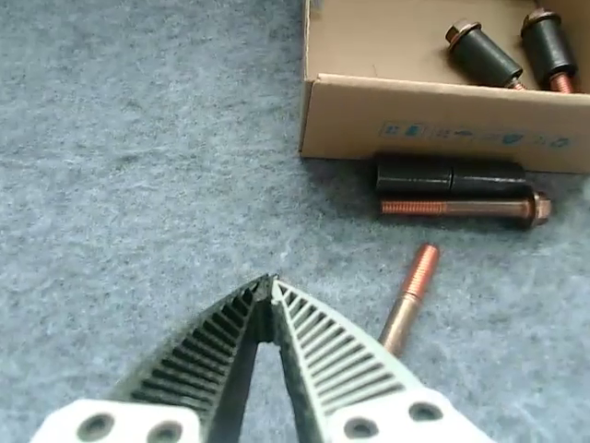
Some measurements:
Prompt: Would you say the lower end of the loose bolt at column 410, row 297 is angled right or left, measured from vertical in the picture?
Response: left

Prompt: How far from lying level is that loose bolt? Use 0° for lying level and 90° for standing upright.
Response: 4 degrees

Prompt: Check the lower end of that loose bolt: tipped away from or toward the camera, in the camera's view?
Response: toward

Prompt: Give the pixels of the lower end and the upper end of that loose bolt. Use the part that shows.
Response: column 387, row 350 and column 433, row 244

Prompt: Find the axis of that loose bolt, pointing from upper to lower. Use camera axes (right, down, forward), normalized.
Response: (-0.49, 0.75, -0.45)

